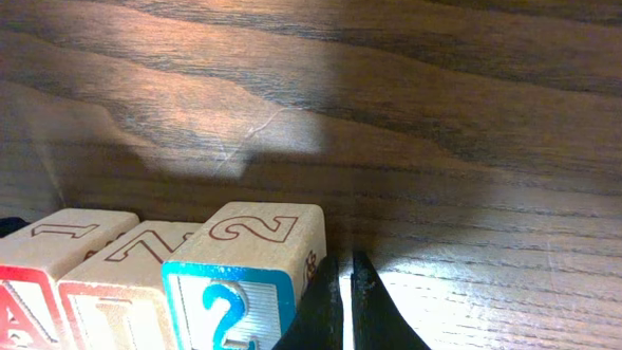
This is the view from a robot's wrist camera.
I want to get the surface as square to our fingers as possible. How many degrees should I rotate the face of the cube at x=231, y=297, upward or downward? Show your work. Normal (right, down, forward): [-0.20, 0.32, -0.92]
Fingers: [0.07, -0.46, 0.89]
Result: Turn it 8 degrees down
